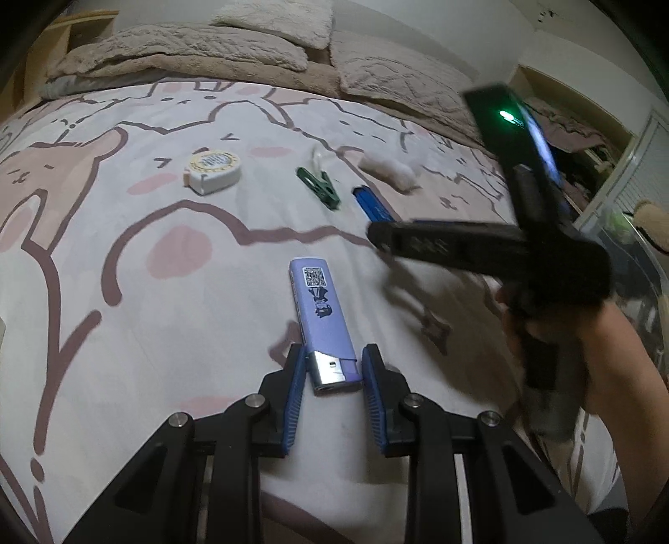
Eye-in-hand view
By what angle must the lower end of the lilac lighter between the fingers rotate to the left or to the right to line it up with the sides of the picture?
turn it 14° to the left
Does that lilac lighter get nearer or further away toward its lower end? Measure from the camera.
nearer
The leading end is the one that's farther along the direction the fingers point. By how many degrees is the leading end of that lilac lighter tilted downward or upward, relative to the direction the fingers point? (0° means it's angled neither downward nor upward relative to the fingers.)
40° upward
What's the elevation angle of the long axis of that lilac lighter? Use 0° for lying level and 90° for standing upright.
0°
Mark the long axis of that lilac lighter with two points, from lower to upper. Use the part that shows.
340,389 and 306,255
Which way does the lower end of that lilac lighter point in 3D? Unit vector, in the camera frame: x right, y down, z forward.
[0.24, 0.77, -0.59]
